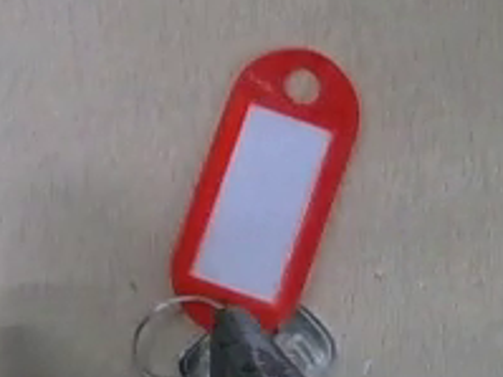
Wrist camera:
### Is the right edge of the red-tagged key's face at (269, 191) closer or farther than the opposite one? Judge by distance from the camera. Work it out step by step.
Normal (right, down, forward): (0.16, -0.02, -0.99)
Result: farther

